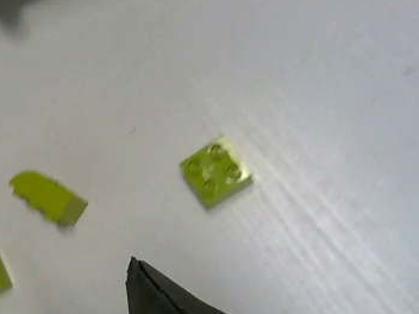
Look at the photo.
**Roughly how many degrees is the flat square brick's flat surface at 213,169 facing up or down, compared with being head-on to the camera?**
9° up.

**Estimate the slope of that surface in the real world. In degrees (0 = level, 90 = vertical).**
5°.

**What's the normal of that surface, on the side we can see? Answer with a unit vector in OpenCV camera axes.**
[-0.17, -0.18, -0.97]

